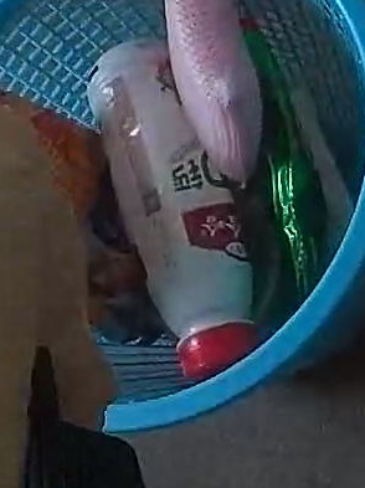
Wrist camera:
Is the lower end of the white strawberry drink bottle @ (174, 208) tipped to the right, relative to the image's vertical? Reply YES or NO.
YES
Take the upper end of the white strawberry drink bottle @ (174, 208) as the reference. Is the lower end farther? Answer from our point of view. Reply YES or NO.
NO
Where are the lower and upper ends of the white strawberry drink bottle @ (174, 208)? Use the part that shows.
(231, 369) and (112, 48)
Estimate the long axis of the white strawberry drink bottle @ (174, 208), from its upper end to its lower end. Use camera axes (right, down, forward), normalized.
(0.33, 0.89, -0.33)
